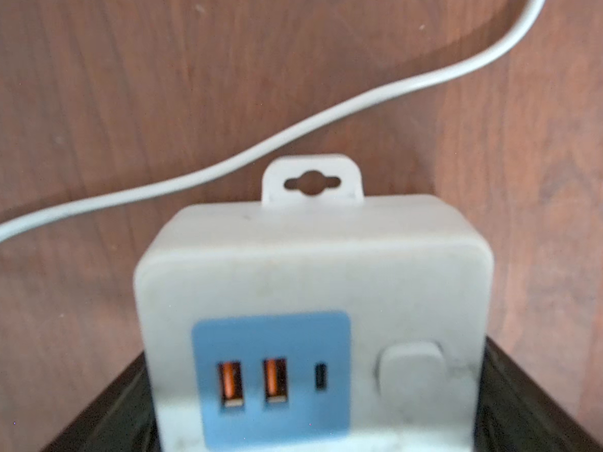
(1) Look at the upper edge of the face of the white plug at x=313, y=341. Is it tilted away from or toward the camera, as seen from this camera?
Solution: toward
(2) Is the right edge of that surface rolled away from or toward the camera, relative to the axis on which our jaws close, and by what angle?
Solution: 4° away
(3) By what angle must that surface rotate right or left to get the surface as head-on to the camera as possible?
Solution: turn it 3° left
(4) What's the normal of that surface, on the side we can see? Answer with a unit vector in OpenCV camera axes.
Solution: x=0.00, y=0.34, z=-0.94
